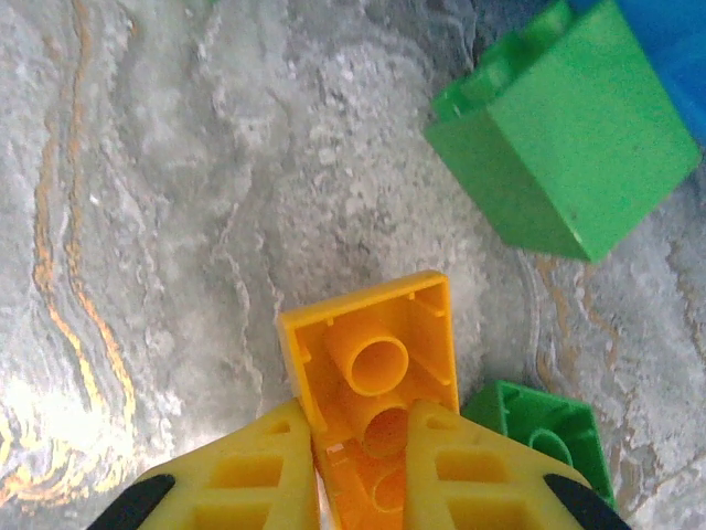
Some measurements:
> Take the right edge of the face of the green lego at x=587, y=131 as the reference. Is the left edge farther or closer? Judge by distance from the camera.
closer
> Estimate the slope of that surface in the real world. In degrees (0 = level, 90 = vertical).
5 deg
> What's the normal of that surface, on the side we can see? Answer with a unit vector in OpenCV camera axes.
(0.16, 0.24, -0.96)
